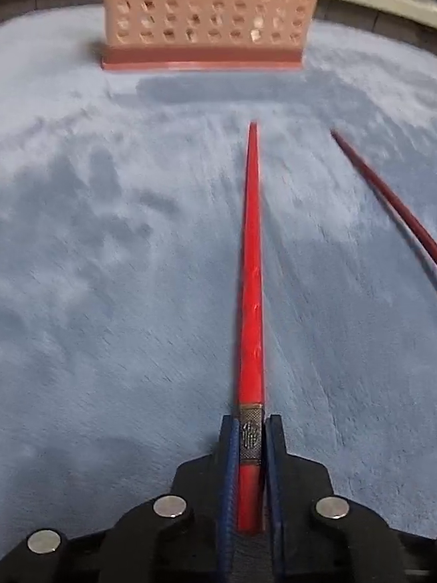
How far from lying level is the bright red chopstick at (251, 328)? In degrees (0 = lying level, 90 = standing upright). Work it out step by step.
Ends: upper (252, 122); lower (250, 533)
Axis, lower to upper (right, down, forward): x=0.05, y=-0.75, z=0.66
Up: x=0.09, y=-0.60, z=-0.80
Result: 4 degrees.

